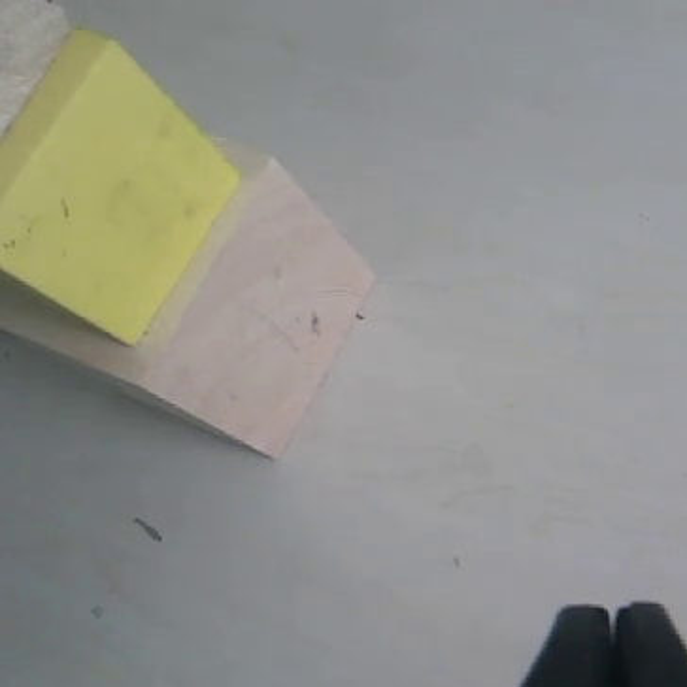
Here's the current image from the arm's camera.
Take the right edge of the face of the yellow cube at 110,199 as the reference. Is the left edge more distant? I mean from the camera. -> No.
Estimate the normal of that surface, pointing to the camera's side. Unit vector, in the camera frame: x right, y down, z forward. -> (0.77, 0.33, -0.55)
